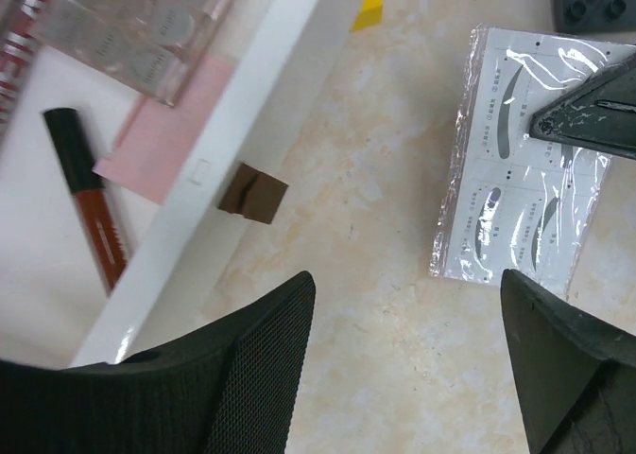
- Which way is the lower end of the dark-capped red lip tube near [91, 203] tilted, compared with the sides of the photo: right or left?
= Right.
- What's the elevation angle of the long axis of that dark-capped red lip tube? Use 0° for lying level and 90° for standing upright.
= 4 degrees.
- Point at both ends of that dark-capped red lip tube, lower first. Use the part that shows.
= [121, 290] and [58, 109]
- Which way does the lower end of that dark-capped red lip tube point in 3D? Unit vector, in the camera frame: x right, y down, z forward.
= [0.27, 0.96, 0.04]
